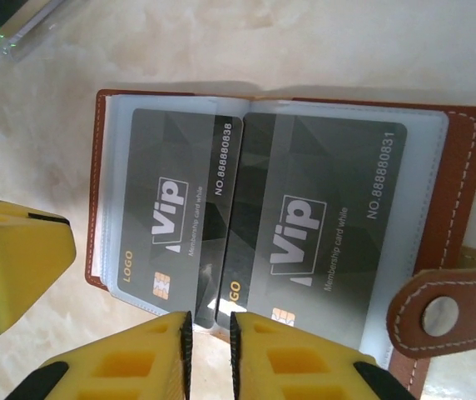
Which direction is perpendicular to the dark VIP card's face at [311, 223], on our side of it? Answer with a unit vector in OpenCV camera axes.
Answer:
[-0.38, 0.08, -0.92]
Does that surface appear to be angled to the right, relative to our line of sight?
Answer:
No.
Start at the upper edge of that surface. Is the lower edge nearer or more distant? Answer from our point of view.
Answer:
More distant.
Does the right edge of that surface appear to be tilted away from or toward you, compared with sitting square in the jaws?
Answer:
Toward me.
